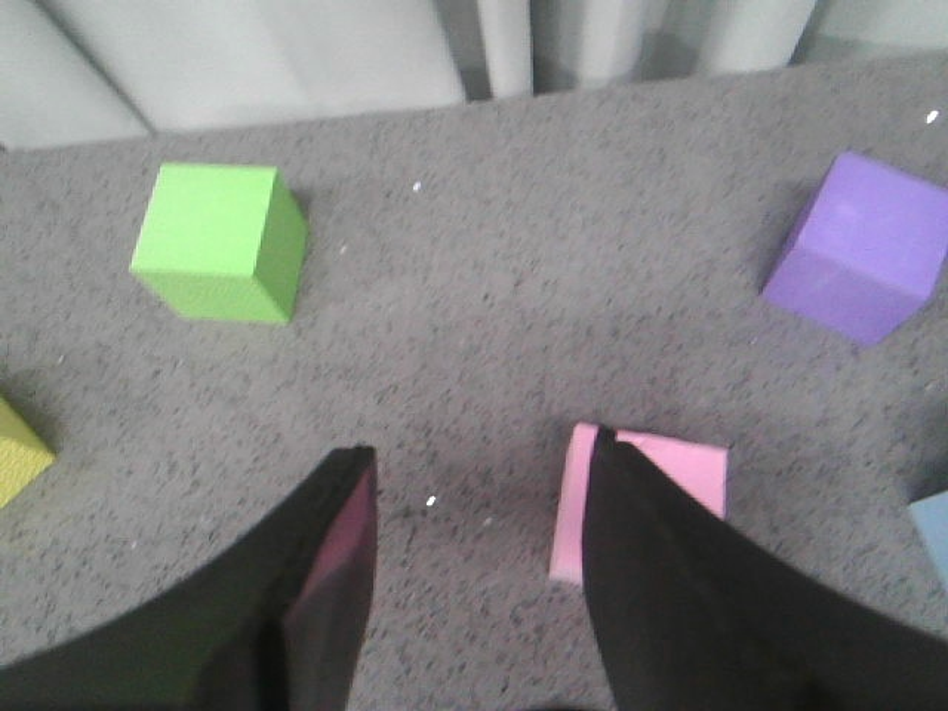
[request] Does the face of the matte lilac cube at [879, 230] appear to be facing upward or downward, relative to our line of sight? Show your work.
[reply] Normal (right, down, forward): (-0.07, -0.34, -0.94)
Result: Upward.
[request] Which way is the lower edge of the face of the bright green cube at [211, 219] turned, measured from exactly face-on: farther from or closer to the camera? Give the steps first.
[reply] Normal (right, down, forward): (-0.05, -0.34, -0.94)
Result: Closer to the camera.
